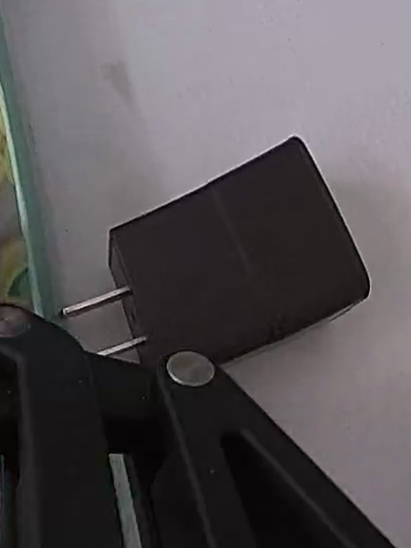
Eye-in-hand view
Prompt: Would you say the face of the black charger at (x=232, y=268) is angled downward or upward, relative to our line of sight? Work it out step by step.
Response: Normal (right, down, forward): (0.12, -0.31, -0.94)
Result: up

